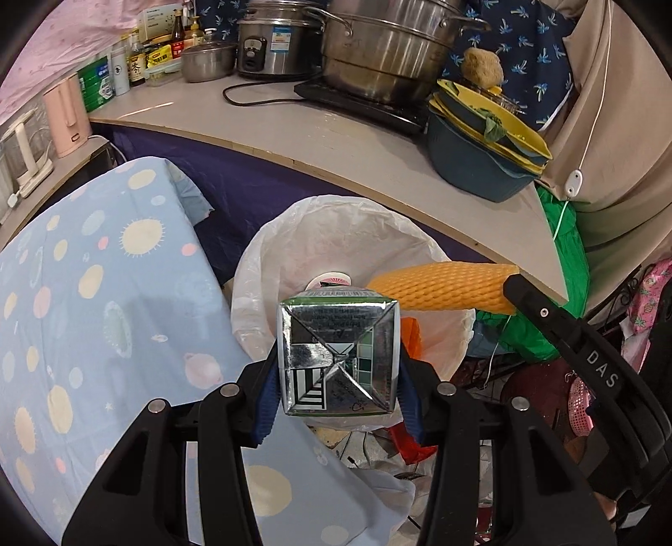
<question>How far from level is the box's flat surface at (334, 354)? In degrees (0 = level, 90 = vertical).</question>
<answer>28°</answer>
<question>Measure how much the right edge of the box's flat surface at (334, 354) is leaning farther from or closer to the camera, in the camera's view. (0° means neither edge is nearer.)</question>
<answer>0°</answer>
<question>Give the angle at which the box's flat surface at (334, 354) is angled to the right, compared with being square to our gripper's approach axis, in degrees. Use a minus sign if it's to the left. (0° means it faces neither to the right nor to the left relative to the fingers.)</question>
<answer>0</answer>
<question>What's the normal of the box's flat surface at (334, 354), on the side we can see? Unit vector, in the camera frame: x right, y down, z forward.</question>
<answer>(0.01, -0.18, -0.98)</answer>
